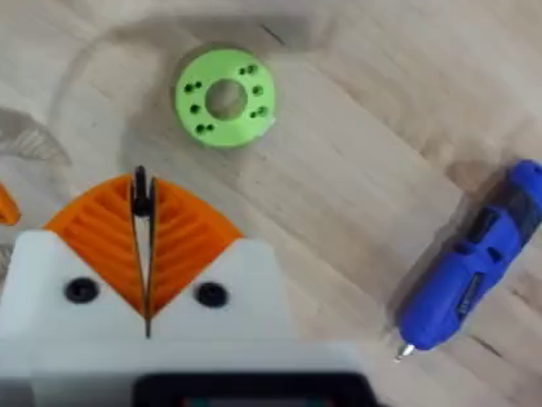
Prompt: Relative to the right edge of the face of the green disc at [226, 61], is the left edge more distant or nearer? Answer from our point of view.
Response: Nearer

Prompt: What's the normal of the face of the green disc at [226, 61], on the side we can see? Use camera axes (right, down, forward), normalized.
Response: [0.26, 0.30, -0.92]

